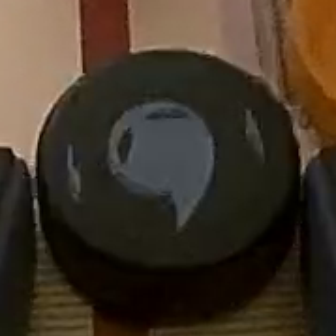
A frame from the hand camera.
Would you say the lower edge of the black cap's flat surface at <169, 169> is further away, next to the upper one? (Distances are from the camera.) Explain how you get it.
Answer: Normal (right, down, forward): [0.03, -0.37, -0.93]
Result: No
